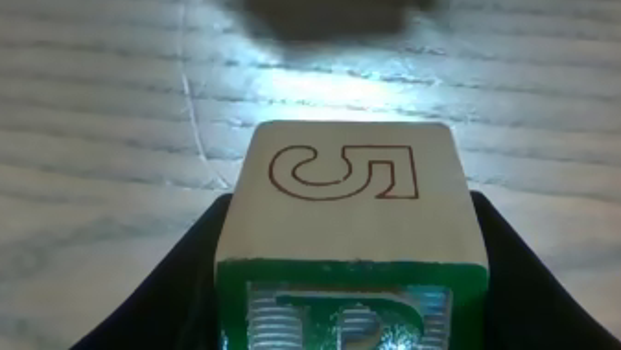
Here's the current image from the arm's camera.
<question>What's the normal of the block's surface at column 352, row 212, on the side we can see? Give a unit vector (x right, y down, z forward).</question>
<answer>x=0.00, y=-0.73, z=-0.68</answer>
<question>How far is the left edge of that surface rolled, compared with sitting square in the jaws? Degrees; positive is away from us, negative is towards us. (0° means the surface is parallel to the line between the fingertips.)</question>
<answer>-1</answer>
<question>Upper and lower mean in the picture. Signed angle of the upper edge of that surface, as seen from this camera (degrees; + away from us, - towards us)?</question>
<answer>44</answer>
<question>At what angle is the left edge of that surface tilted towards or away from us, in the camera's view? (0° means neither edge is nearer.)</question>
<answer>towards by 3°</answer>
